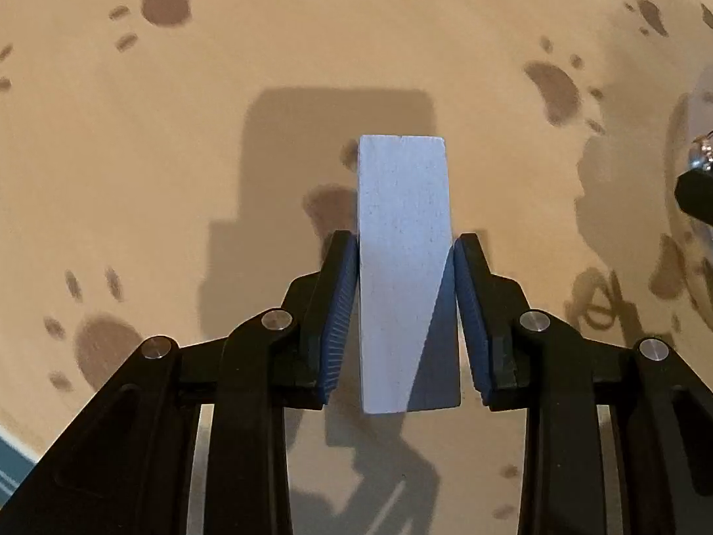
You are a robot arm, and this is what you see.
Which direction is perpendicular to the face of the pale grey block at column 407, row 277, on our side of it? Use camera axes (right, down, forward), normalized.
[0.06, -0.10, -0.99]
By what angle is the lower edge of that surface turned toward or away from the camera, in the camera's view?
5 degrees toward
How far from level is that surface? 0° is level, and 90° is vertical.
5 degrees
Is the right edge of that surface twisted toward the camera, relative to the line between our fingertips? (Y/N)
N
